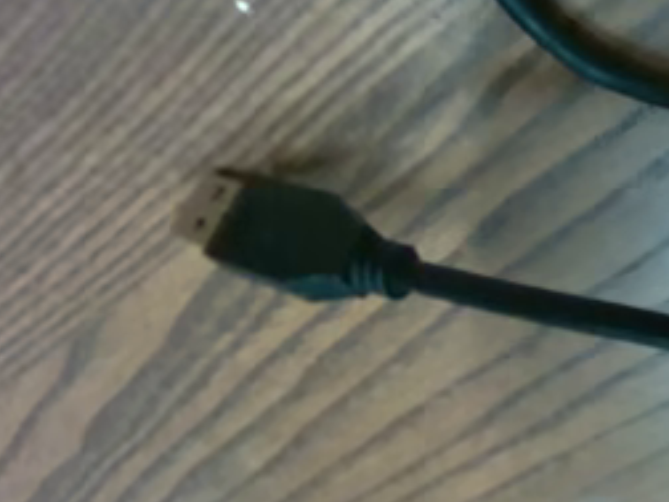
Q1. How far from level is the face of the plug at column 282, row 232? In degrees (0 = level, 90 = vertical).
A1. 56°

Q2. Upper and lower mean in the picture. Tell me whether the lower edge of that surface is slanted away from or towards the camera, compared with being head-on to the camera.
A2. towards

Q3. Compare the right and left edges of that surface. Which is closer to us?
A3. right

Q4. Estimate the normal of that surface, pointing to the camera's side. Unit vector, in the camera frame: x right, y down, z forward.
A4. x=-0.53, y=-0.36, z=-0.76

